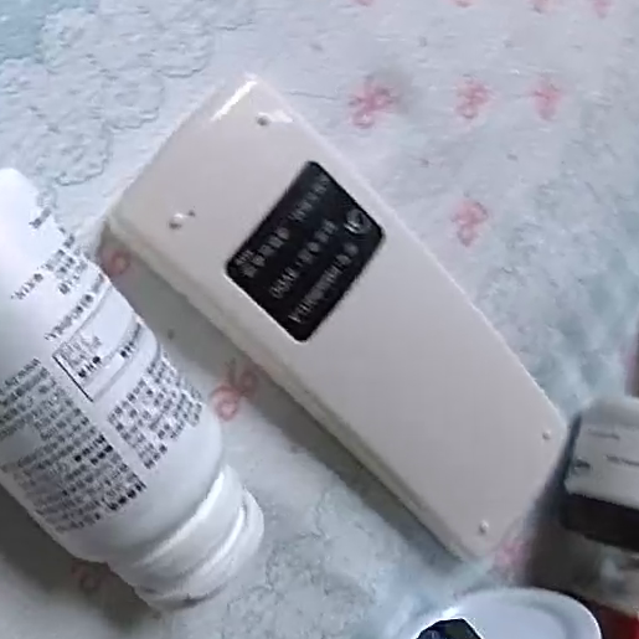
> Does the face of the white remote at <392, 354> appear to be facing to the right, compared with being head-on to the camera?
yes
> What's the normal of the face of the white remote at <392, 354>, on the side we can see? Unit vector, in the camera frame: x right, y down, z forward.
[0.50, 0.04, -0.86]
